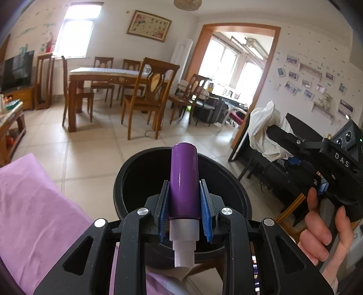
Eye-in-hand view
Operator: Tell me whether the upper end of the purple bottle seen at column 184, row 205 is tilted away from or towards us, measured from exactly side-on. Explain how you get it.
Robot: Ends: upper column 183, row 142; lower column 186, row 267
Axis, lower to upper (right, down, forward): [-0.02, -0.80, 0.61]
Result: Away from us.
